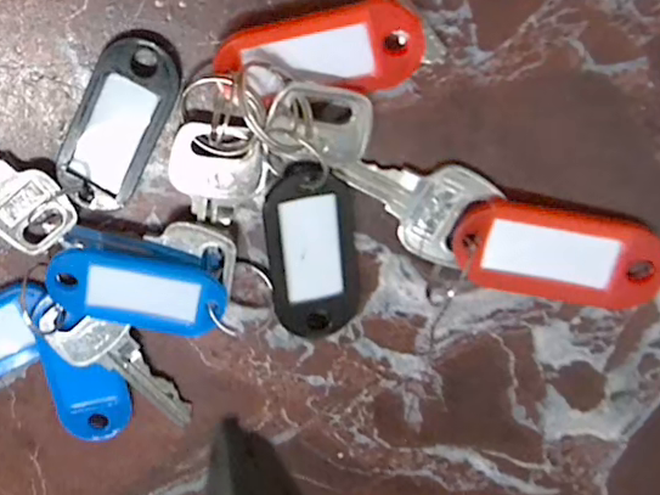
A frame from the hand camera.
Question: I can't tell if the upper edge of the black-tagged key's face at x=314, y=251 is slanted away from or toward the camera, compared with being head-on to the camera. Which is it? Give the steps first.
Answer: Normal (right, down, forward): x=0.29, y=0.57, z=-0.77
Result: toward

